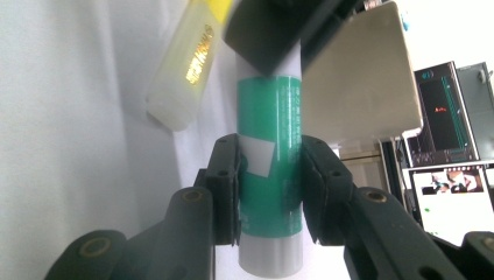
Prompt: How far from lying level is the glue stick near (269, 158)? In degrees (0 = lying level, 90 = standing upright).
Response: 12°

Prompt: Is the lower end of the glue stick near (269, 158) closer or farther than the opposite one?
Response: farther

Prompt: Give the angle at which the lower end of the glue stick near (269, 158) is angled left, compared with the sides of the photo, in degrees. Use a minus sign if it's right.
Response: -1

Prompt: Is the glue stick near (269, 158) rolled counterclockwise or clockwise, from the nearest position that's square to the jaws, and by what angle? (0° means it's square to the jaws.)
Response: counterclockwise by 2°

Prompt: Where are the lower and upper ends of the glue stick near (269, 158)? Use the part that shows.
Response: (272, 277) and (266, 46)

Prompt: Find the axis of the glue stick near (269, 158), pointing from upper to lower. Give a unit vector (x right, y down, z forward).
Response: (0.03, 0.99, 0.11)

